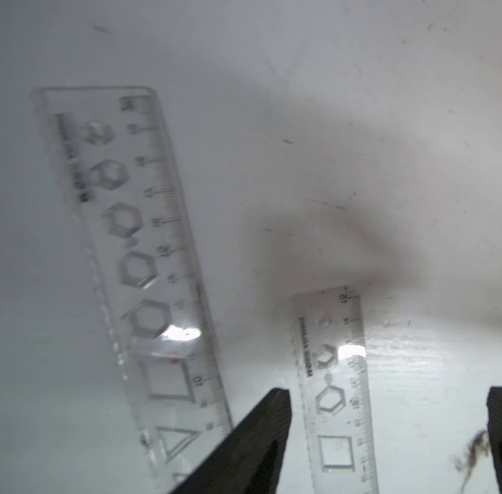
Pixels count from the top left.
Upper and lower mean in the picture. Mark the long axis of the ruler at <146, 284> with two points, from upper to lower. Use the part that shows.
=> <98, 81> and <192, 476>
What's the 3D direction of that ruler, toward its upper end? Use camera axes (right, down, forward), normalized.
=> x=-0.16, y=-0.98, z=-0.13
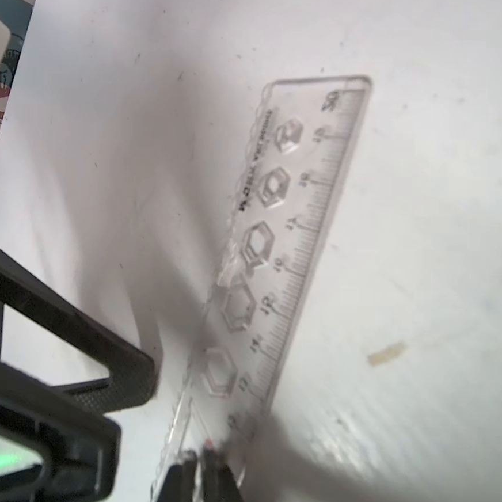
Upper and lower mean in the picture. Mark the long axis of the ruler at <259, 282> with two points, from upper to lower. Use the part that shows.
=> <320, 67> and <199, 497>
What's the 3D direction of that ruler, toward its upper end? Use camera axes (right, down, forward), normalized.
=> x=0.28, y=-0.96, z=-0.08
